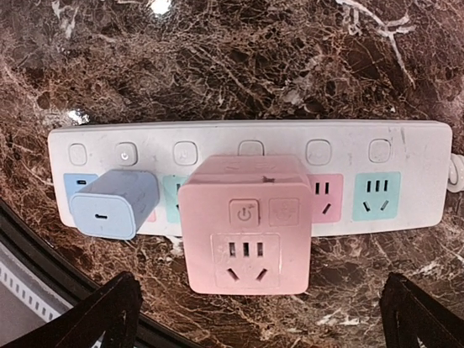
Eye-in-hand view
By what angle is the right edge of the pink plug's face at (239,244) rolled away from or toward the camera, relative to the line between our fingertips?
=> 0 degrees.
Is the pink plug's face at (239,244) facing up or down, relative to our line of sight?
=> Down.
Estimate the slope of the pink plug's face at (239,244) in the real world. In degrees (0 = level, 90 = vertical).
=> 1 degree.
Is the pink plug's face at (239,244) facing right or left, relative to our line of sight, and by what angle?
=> Left by 5 degrees.
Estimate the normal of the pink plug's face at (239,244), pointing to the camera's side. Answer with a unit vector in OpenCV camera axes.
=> [-0.11, 0.25, -0.96]
